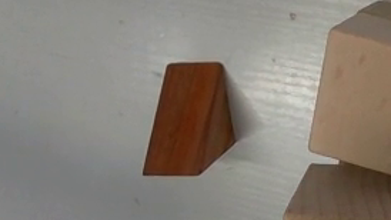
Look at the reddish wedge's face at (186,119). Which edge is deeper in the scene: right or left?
left
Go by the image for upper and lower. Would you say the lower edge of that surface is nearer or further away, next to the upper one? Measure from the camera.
nearer
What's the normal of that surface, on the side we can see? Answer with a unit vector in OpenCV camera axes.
x=-0.39, y=-0.47, z=-0.79
